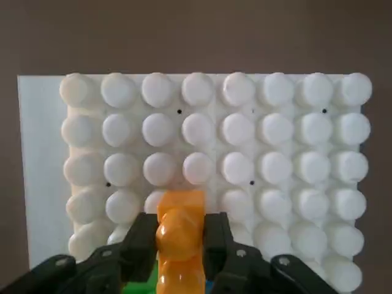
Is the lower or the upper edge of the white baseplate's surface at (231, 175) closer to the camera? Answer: the upper edge
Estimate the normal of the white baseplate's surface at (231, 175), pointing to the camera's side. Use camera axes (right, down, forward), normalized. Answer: [0.01, 0.08, -1.00]
